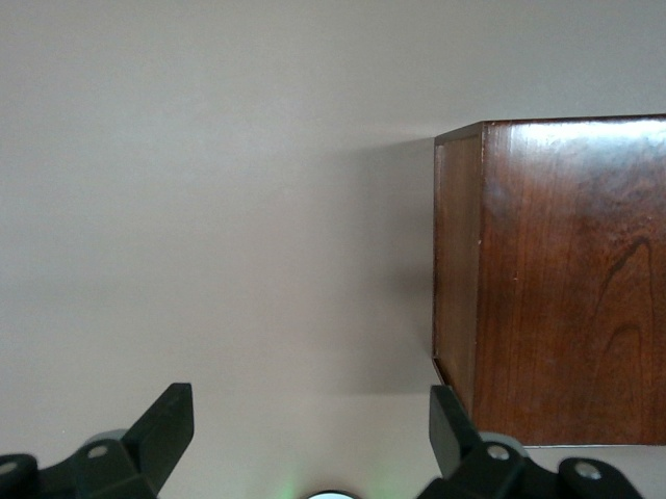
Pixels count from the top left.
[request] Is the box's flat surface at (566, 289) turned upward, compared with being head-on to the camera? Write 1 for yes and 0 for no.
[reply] 0
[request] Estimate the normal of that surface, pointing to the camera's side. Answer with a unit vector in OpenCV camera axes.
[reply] x=-0.05, y=0.19, z=-0.98
